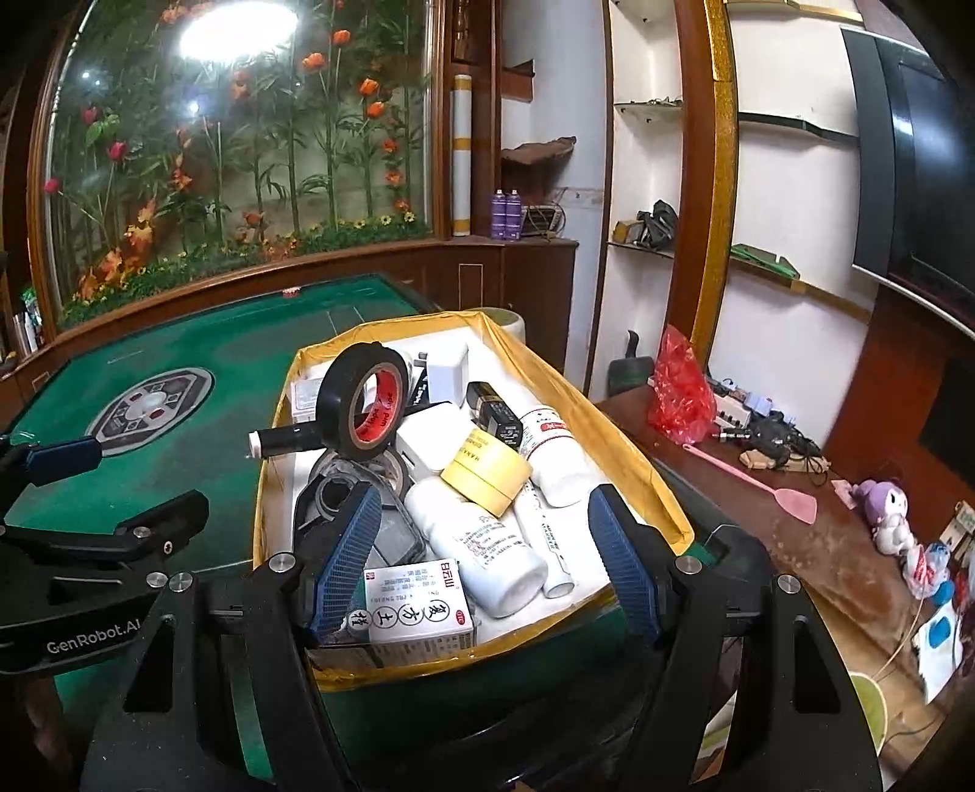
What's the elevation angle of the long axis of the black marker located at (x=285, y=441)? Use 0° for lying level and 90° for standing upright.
15°.
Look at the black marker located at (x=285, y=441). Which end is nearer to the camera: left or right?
The left end.
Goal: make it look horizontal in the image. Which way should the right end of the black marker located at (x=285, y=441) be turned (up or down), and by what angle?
Turn it 11° down.
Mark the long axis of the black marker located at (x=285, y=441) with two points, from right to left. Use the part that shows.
(x=322, y=433) and (x=249, y=448)
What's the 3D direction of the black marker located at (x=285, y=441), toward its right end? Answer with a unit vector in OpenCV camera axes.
[0.65, -0.12, 0.75]
